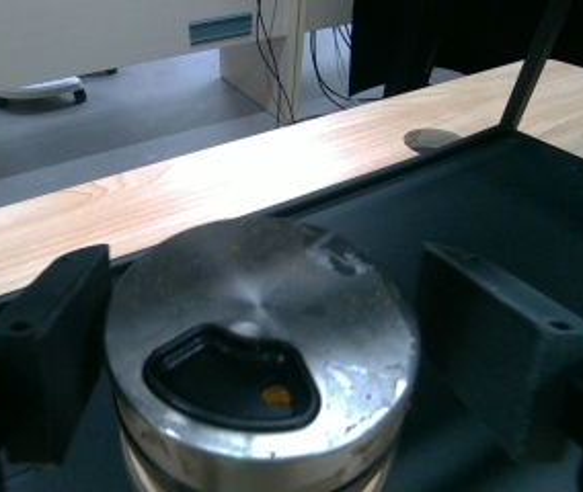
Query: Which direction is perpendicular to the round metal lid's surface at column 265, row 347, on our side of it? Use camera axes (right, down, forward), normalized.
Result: x=0.10, y=-0.75, z=-0.65
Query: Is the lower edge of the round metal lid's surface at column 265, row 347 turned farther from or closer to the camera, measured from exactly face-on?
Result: Closer to the camera
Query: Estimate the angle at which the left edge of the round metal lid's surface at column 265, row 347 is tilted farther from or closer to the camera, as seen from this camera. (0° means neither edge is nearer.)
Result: 5 degrees closer to the camera
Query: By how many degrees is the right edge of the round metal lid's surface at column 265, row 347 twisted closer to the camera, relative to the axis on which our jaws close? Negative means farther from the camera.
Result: 1
